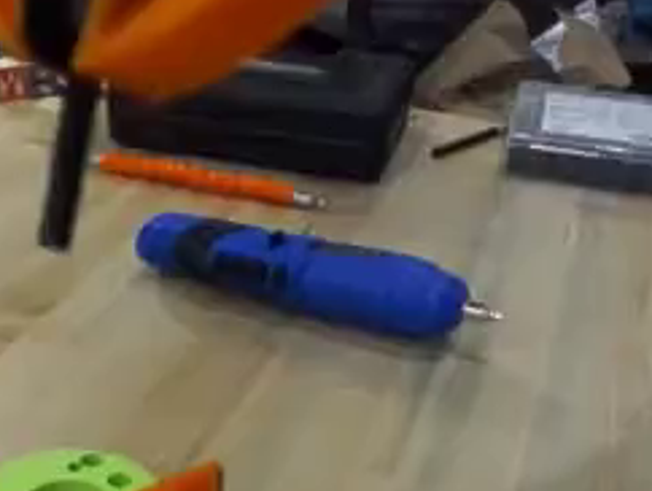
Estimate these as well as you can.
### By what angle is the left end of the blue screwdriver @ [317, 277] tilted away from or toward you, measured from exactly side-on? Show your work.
Ends: left [138, 233]; right [500, 322]
Axis, right to left (right, down, forward): [-0.93, -0.22, 0.31]
Result: 19 degrees away

